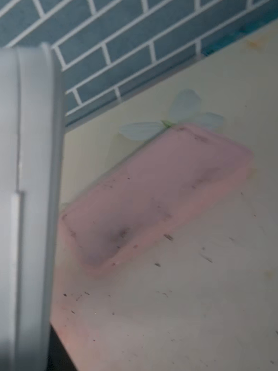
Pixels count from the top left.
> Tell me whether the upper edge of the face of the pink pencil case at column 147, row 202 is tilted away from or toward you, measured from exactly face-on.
away
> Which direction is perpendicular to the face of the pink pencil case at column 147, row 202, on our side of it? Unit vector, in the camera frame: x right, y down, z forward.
[-0.14, -0.54, -0.83]
